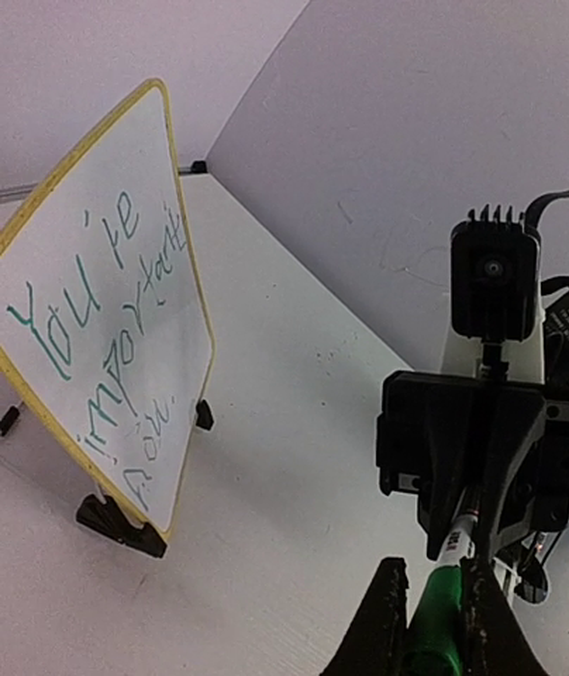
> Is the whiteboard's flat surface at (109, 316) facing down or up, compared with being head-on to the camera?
down
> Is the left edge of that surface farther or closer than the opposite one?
closer
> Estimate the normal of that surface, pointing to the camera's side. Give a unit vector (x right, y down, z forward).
[0.98, 0.10, -0.15]
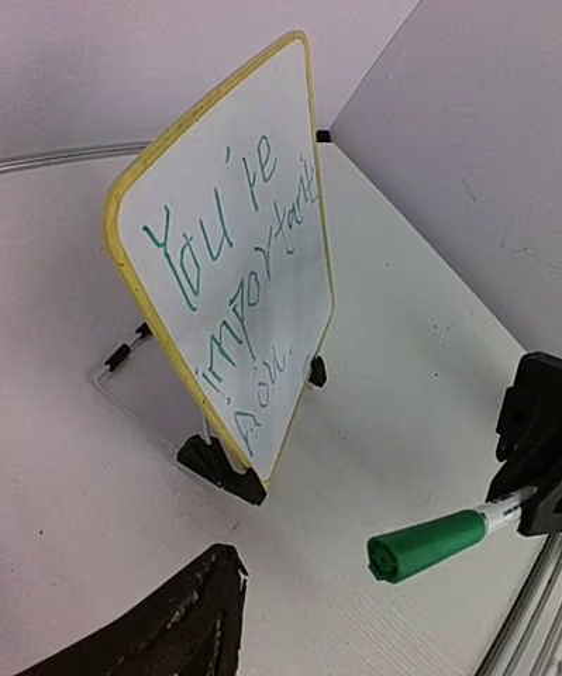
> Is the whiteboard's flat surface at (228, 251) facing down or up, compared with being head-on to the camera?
down
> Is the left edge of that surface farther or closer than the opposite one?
closer
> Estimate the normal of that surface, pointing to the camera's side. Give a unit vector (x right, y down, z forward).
[0.92, 0.18, -0.35]
